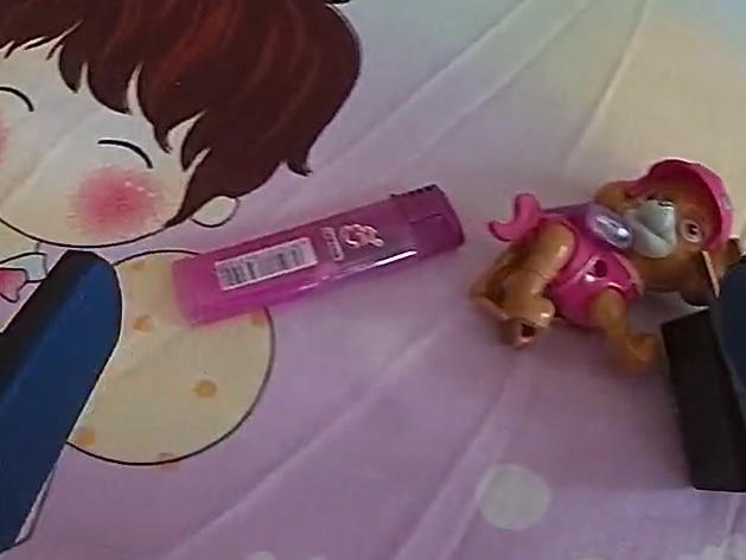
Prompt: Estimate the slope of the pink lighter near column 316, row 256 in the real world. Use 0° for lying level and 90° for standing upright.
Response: 3°

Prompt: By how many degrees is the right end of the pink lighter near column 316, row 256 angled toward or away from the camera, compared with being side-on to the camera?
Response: 8° away from the camera

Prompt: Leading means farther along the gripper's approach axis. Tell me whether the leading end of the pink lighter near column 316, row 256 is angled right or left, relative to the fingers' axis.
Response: right

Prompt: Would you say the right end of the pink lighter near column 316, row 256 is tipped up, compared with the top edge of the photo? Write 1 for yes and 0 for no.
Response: 1

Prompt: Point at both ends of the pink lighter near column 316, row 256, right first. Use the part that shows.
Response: column 456, row 207 and column 175, row 300

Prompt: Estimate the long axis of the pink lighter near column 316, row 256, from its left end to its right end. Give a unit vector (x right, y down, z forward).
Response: x=0.92, y=-0.34, z=0.19

